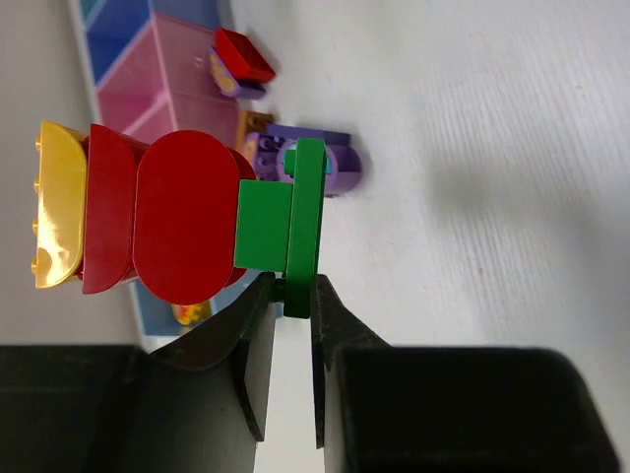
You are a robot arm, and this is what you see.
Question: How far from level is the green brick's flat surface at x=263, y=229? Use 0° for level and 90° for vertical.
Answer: 43 degrees

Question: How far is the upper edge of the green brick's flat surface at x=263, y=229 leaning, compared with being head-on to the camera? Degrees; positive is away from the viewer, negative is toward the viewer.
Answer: -1

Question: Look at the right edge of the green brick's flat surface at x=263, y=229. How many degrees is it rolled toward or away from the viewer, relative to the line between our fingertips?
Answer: 1 degree away

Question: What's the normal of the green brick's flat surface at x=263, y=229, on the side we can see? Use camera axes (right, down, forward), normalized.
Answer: x=0.02, y=0.03, z=-1.00

